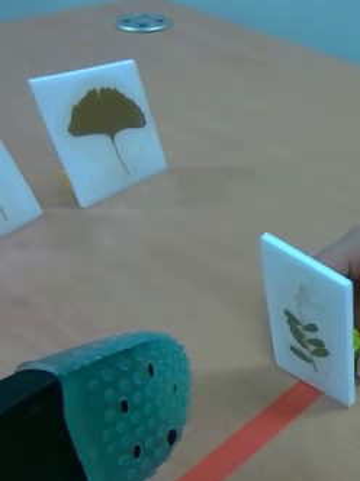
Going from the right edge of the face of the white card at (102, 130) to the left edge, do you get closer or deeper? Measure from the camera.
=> closer
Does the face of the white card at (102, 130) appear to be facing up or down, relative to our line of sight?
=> down
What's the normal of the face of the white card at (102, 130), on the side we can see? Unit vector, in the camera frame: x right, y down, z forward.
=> [0.62, 0.36, -0.69]
